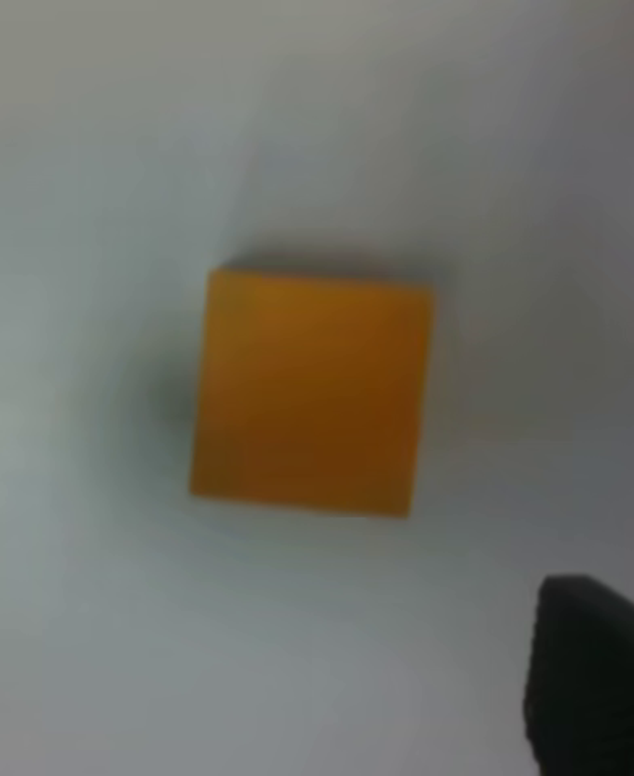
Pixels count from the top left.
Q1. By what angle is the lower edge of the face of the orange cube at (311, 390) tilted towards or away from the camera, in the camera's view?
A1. away by 5°

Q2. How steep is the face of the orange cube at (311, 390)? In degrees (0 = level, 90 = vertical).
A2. 1°

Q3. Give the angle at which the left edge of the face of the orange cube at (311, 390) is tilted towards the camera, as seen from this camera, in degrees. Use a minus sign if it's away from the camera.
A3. 3

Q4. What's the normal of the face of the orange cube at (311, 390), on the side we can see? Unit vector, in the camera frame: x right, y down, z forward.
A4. [0.06, 0.08, -0.99]

